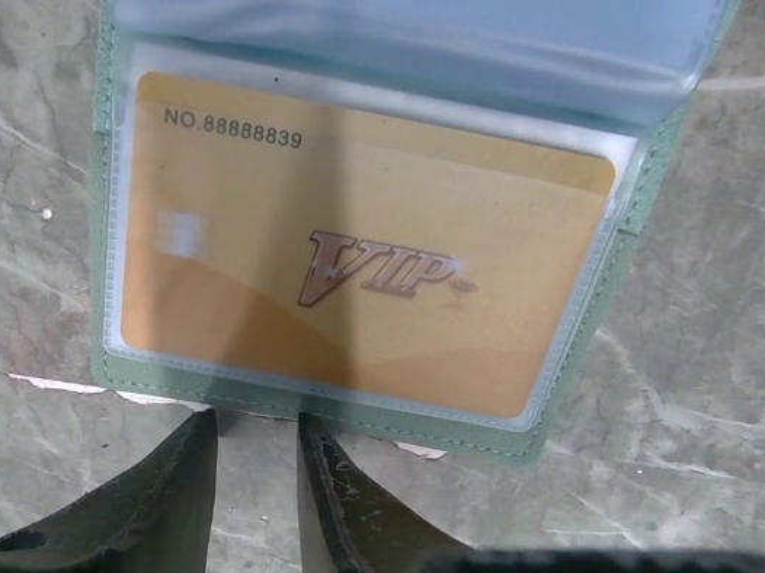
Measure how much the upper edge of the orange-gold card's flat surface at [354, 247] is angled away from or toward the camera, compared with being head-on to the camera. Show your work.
Normal (right, down, forward): (0.05, 0.37, -0.93)
Result: 18 deg toward.
